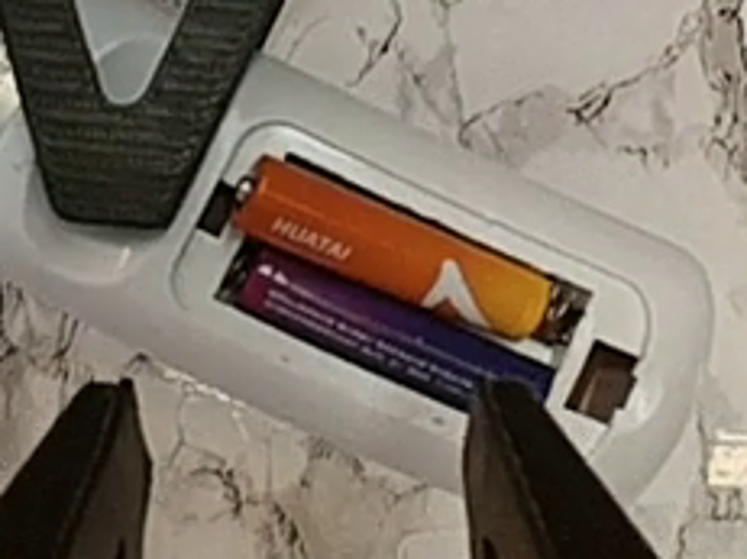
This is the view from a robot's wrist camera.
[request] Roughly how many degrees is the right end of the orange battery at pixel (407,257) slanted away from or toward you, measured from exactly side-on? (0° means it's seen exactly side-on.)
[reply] away from me by 10°
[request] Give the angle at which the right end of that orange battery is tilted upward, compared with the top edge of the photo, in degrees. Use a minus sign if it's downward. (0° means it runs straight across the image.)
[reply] -23
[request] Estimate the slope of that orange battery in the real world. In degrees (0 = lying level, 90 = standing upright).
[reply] 30°
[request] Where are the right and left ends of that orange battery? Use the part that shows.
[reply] (574,324) and (242,185)
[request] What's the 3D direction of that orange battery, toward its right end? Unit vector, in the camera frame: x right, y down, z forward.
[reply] [0.91, 0.40, 0.15]
